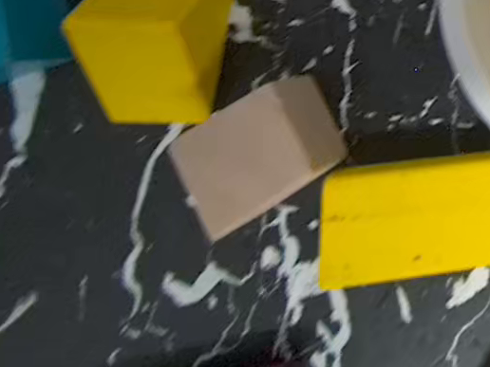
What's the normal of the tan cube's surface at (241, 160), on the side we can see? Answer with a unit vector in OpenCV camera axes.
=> [-0.46, 0.14, -0.88]
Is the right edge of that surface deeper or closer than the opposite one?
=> closer
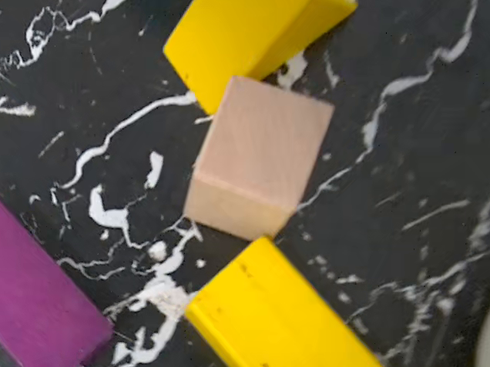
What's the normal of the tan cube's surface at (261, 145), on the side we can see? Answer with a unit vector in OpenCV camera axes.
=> [0.15, -0.38, -0.91]
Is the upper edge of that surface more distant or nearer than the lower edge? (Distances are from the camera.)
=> more distant
